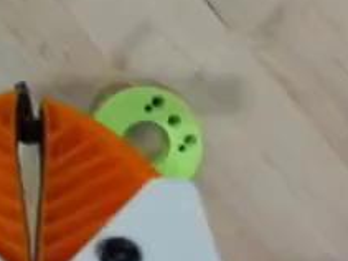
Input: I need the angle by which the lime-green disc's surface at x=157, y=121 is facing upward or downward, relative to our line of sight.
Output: Downward by 5°.
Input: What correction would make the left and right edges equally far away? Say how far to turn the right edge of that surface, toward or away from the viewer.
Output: Turn it toward the viewer by 11°.
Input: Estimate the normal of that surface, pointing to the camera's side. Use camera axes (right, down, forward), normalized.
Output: [0.21, 0.09, -0.97]
